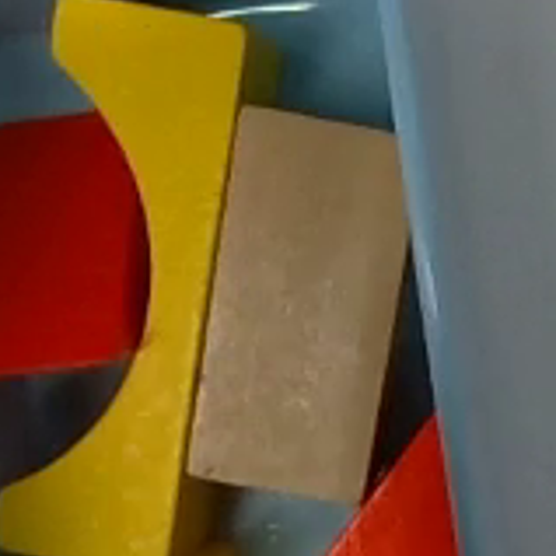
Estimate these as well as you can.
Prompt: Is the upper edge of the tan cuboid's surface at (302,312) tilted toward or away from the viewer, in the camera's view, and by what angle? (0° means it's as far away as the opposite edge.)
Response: toward the viewer by 3 degrees

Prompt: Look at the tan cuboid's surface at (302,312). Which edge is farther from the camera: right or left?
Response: the left edge

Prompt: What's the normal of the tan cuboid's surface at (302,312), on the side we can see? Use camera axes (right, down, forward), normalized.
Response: x=-0.20, y=0.02, z=-0.98

